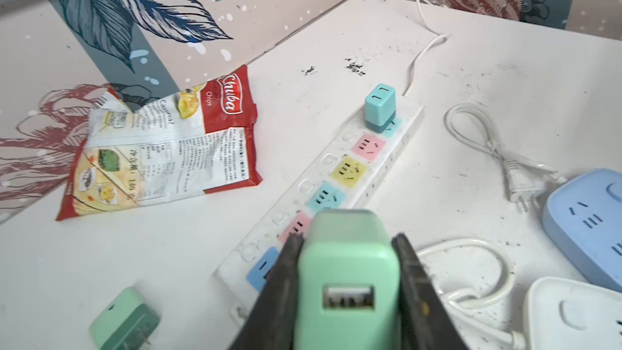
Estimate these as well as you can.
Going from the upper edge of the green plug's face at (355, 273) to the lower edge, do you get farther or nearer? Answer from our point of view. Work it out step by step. Normal (right, down, forward): x=-0.09, y=0.20, z=-0.97
Result: farther
